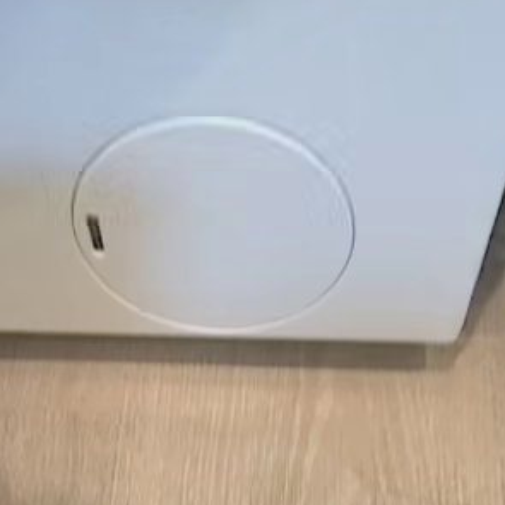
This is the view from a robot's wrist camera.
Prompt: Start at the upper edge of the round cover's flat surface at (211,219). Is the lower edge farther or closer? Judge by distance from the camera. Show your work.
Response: Normal (right, down, forward): [-0.02, 0.73, -0.68]
Result: Farther

